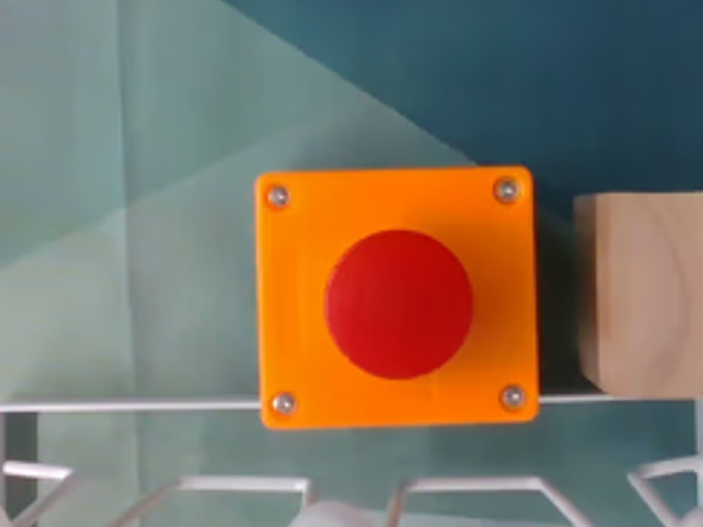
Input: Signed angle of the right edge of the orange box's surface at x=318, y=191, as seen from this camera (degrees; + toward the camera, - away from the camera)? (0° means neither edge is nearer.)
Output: 3
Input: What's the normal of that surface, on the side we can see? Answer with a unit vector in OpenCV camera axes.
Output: [-0.03, 0.05, -1.00]
